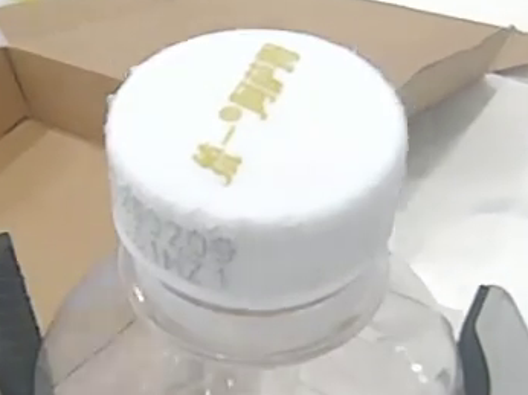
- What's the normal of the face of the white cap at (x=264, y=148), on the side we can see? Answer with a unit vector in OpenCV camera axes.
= x=0.02, y=-0.66, z=-0.75
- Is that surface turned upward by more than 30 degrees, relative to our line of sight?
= Yes
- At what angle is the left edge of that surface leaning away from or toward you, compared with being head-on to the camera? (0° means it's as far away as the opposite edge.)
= Toward me by 2 degrees
